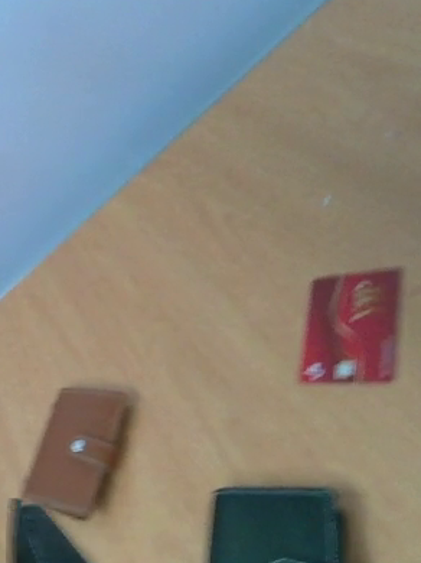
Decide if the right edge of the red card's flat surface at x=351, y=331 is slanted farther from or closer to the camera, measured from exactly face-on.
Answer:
Closer to the camera
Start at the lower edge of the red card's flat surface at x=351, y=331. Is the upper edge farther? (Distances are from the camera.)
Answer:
Yes
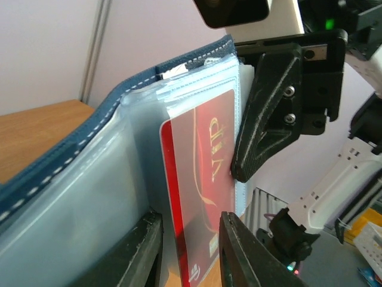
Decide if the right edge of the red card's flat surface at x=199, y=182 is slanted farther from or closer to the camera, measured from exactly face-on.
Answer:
Farther from the camera
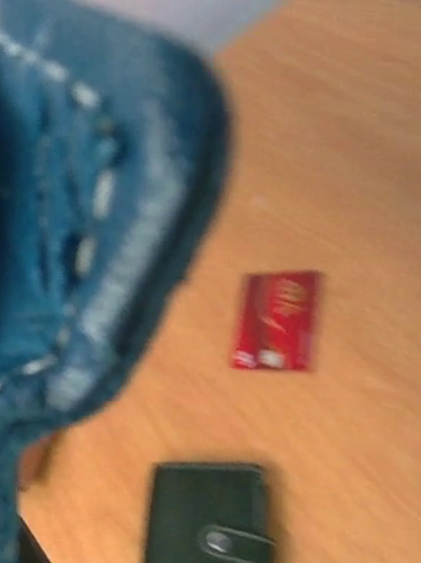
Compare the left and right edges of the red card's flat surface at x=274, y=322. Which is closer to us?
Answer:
The right edge
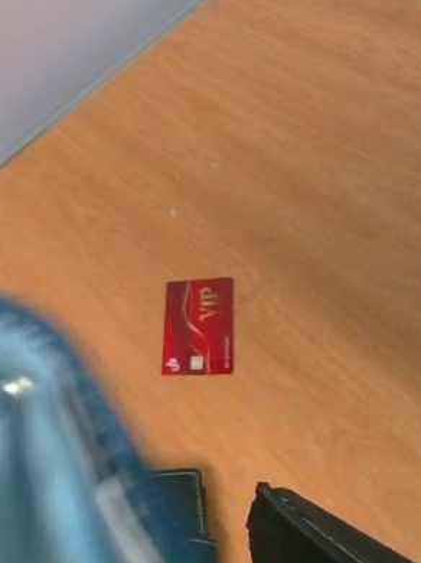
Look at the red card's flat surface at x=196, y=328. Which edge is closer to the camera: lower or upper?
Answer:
The lower edge
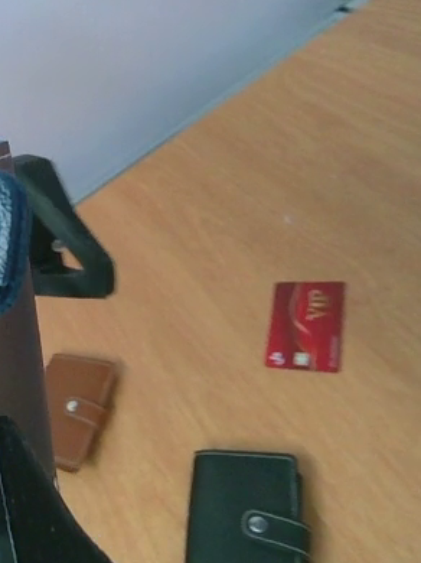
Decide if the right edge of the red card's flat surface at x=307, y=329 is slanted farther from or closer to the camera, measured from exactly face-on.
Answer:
Closer to the camera
